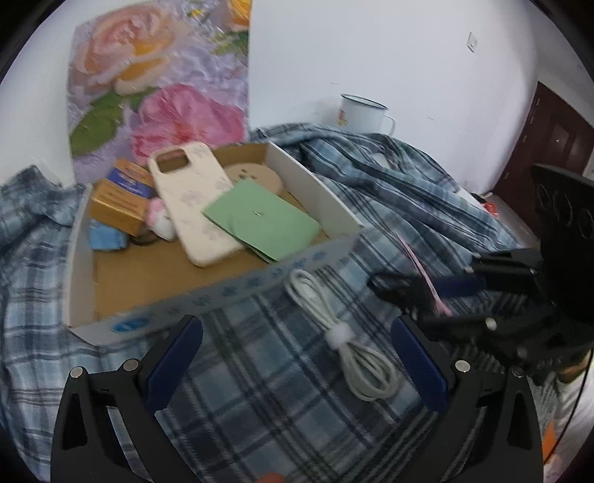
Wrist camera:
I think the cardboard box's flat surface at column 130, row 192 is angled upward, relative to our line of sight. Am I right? yep
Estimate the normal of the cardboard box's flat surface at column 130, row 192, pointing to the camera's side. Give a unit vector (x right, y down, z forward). [0.69, -0.65, -0.31]
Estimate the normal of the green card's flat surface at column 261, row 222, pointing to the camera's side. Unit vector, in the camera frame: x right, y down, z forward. [0.31, -0.59, -0.75]
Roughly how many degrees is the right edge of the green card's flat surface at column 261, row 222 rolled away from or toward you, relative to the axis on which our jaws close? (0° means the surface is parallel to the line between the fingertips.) away by 17°
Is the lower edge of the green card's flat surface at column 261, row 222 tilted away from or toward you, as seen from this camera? toward
